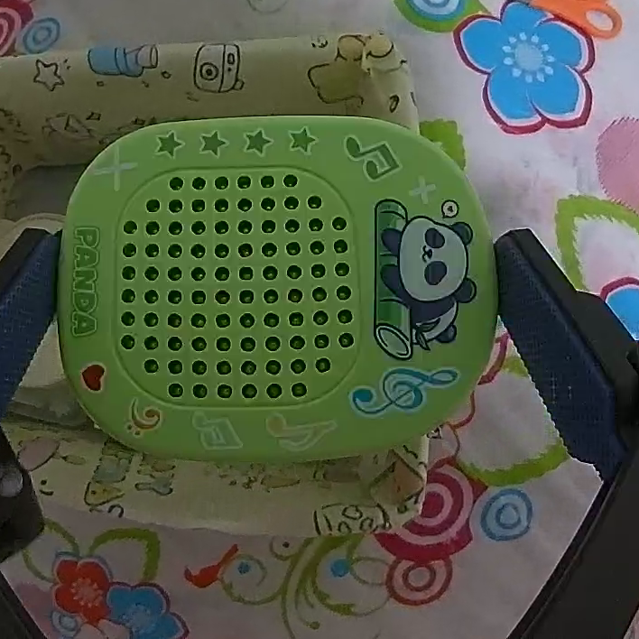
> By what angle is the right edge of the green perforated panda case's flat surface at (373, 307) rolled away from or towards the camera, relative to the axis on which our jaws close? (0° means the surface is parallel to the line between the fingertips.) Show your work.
Normal (right, down, forward): x=0.07, y=-0.03, z=-1.00
Line between the fingertips: x=1.00, y=-0.01, z=0.08
Result: 0°
